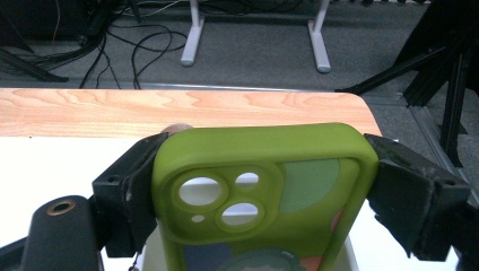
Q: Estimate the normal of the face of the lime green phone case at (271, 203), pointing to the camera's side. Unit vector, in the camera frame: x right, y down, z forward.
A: (0.13, 0.49, -0.86)
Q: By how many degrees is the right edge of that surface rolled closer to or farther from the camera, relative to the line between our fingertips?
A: farther from the camera by 7 deg
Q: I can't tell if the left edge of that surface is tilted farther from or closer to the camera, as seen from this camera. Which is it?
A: closer to the camera
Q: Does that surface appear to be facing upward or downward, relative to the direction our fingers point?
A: downward
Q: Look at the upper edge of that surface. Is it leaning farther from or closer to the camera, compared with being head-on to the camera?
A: closer to the camera
